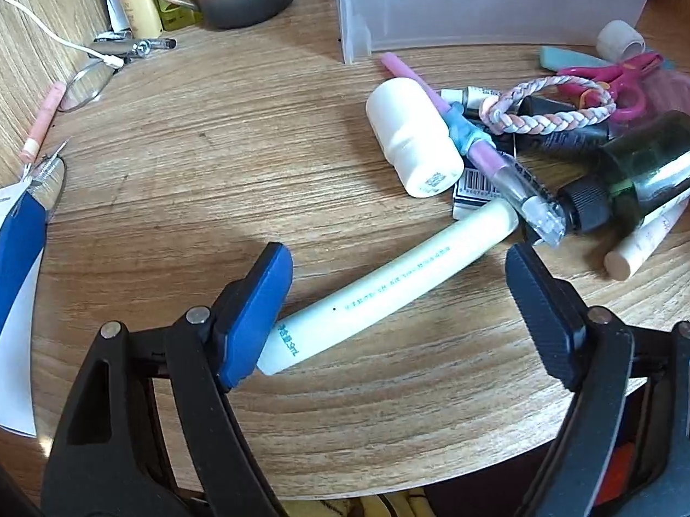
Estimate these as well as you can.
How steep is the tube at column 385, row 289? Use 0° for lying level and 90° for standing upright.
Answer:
2°.
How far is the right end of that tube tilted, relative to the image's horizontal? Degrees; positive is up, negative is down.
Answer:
31
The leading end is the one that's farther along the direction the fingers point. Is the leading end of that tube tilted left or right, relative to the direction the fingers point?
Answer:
Right.
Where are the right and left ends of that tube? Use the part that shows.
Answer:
column 510, row 205 and column 254, row 361
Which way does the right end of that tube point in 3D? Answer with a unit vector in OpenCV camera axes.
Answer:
[0.86, -0.50, 0.06]
